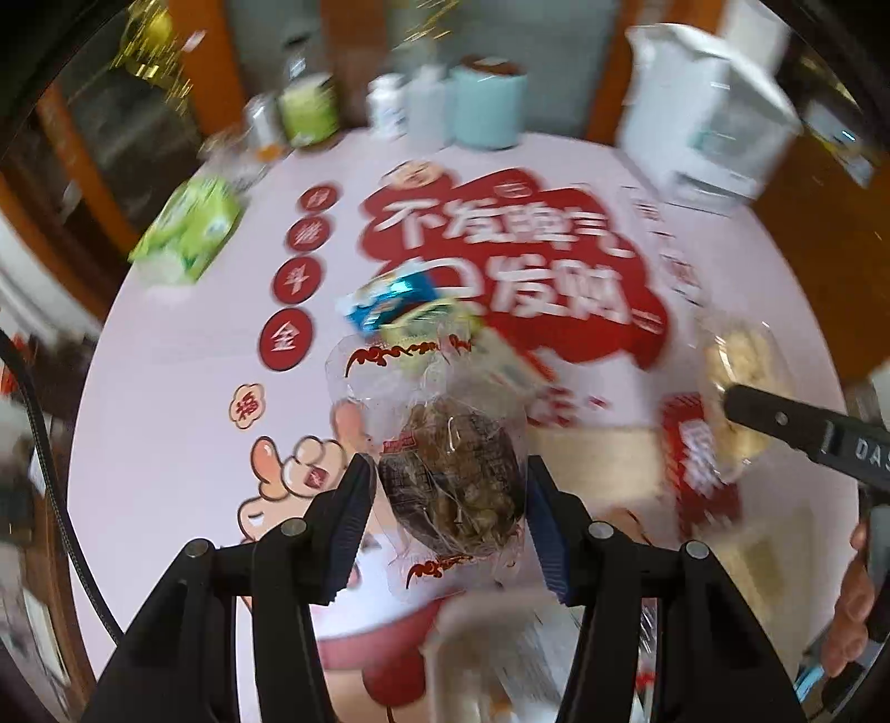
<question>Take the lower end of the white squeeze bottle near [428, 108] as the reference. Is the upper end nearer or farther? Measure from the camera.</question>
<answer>nearer</answer>
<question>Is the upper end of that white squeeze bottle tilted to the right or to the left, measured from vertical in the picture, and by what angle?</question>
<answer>3° left</answer>
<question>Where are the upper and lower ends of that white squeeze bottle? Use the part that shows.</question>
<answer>[426, 64] and [430, 152]</answer>
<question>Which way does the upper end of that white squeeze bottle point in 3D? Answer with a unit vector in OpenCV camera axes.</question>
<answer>x=-0.02, y=-0.52, z=-0.86</answer>
